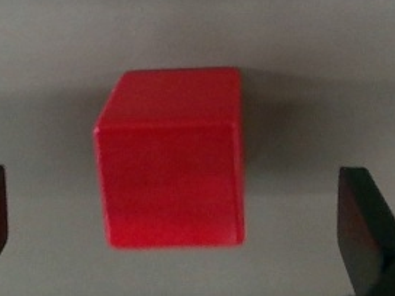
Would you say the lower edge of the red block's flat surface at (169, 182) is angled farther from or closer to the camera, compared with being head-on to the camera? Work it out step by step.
Normal (right, down, forward): [-0.06, 0.47, -0.88]
Result: farther from the camera
